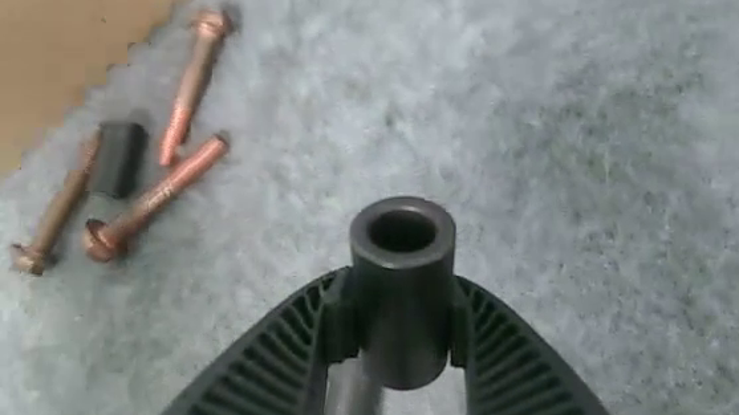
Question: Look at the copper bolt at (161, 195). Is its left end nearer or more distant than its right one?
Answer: More distant.

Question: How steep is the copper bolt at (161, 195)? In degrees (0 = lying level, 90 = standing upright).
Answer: 3 degrees.

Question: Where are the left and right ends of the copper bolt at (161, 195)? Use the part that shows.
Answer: (89, 256) and (226, 138)

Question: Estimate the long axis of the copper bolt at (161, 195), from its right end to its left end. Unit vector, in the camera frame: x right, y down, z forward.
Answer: (-0.75, 0.65, 0.12)

